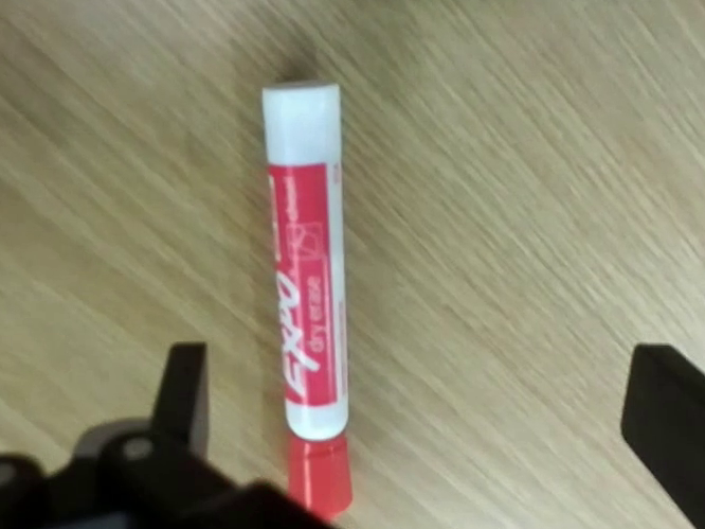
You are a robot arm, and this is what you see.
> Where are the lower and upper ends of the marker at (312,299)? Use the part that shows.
(321,519) and (303,82)
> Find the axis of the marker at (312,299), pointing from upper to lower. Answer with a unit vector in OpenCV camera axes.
[0.02, 0.94, 0.33]
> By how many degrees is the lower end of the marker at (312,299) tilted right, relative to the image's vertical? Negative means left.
2
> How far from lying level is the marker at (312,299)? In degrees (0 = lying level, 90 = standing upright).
1 deg.
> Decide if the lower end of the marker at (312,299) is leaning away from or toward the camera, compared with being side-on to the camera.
Away from the camera.
